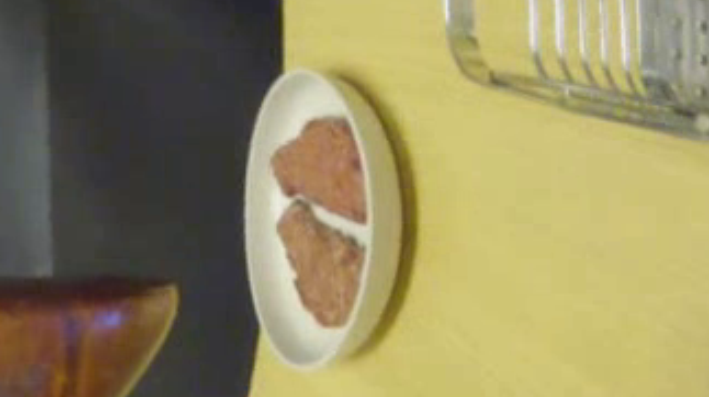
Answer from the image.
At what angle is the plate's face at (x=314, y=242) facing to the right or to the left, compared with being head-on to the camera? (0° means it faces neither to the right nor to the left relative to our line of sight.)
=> 58 deg to the left.
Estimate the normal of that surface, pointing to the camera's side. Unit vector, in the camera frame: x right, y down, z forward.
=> (-0.81, -0.01, -0.58)
